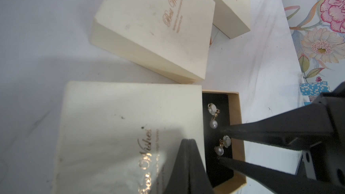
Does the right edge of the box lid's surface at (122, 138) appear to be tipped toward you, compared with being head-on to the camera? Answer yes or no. No
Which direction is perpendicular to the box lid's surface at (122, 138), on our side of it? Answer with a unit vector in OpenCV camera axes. x=0.49, y=-0.06, z=-0.87
